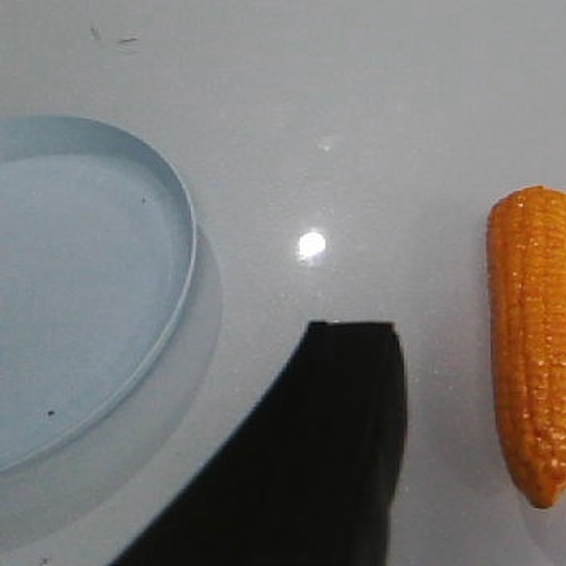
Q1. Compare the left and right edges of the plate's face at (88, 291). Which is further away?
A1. Left

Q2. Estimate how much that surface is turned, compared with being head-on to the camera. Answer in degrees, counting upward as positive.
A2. 30

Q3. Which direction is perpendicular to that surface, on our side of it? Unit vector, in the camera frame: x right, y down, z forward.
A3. (-0.20, -0.47, -0.86)

